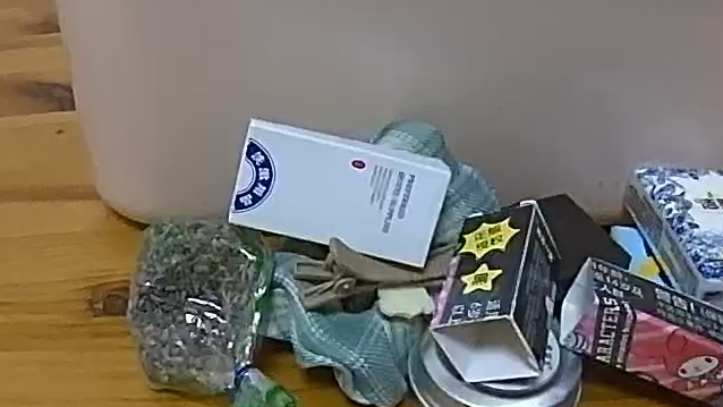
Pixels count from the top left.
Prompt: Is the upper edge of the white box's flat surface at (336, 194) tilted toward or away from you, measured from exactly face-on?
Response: Toward.

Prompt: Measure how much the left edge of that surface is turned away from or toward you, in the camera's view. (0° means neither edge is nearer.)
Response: Toward by 3°.

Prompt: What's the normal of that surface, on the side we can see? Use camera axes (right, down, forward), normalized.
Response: [0.08, 0.26, -0.96]

